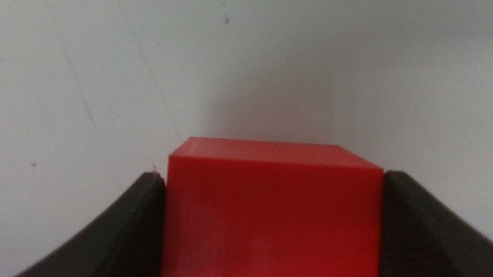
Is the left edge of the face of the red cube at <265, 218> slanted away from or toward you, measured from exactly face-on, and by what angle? toward by 5°
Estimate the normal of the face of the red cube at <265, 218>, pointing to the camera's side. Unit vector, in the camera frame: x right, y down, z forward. x=0.05, y=-0.01, z=-1.00
